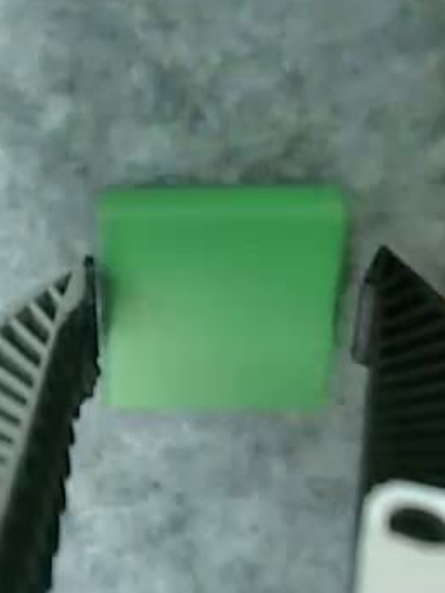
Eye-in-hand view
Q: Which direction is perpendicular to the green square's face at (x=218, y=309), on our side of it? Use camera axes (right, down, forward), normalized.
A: x=0.06, y=0.53, z=-0.85
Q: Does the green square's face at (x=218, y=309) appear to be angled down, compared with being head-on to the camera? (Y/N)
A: Y
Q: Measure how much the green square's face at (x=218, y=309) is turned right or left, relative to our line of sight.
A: 4° right.
